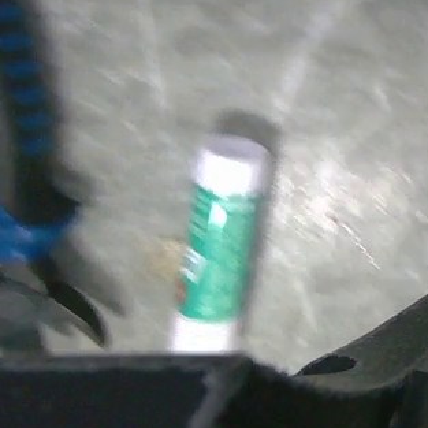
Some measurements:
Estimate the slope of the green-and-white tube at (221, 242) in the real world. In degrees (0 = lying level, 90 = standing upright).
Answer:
1 degree
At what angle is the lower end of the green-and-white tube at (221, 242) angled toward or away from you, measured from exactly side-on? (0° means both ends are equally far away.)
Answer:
29 degrees away from me
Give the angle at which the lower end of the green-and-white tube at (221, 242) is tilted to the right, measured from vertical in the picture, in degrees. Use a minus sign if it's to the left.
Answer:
-10
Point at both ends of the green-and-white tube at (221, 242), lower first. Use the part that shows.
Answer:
(202, 353) and (239, 136)
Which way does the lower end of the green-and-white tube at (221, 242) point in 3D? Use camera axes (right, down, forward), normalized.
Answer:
[-0.12, 0.89, 0.44]
